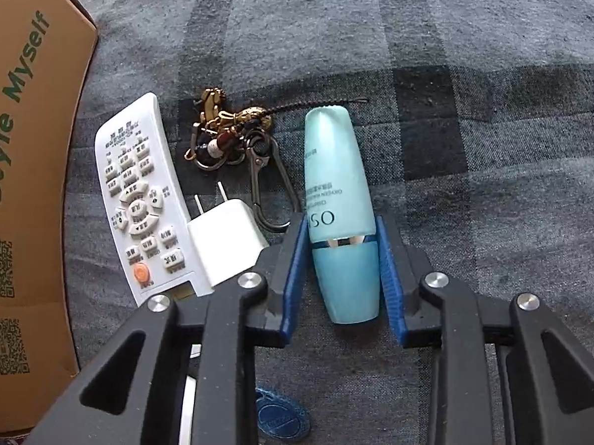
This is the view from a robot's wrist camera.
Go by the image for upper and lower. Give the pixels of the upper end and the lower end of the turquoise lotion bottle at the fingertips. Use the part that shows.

(328, 106) and (350, 323)

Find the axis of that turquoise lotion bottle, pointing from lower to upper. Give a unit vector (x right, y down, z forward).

(-0.07, -0.99, 0.09)

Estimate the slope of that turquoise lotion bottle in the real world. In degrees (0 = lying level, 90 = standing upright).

0 deg

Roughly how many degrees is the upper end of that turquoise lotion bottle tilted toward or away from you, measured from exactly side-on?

Away from me by 7 deg

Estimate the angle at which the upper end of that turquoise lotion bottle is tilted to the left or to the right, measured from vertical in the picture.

To the left by 6 deg

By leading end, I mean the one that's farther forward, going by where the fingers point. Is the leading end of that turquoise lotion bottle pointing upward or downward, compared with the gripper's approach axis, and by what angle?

Upward by 56 deg

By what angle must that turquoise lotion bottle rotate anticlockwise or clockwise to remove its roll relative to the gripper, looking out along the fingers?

Turn it clockwise by 7 deg

